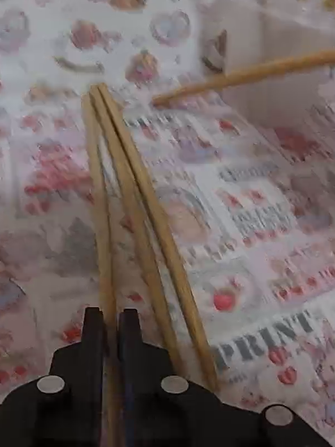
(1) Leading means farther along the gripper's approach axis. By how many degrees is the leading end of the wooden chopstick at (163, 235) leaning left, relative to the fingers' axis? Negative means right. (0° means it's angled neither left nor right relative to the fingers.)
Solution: 13
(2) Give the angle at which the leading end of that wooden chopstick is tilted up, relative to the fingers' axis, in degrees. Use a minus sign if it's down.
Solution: 36
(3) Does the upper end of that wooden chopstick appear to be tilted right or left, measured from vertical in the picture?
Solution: left
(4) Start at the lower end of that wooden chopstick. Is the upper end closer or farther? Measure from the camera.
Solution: farther
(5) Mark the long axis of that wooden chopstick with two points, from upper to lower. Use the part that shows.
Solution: (102, 83) and (216, 390)
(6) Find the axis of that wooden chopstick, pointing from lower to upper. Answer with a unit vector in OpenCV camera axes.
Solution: (-0.30, -0.75, 0.59)
